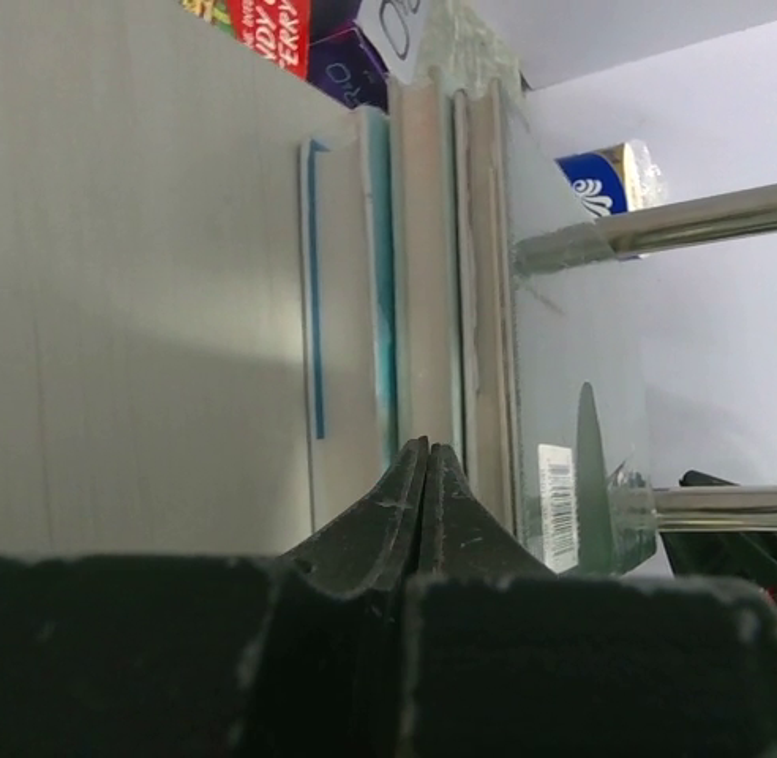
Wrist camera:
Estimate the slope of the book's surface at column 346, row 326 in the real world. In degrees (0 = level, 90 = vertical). 89 degrees
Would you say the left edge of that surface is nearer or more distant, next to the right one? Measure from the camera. More distant
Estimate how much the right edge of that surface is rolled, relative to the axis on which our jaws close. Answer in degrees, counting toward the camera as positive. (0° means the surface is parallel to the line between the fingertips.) 26
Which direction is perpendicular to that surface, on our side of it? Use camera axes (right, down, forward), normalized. (-0.53, -0.05, -0.84)
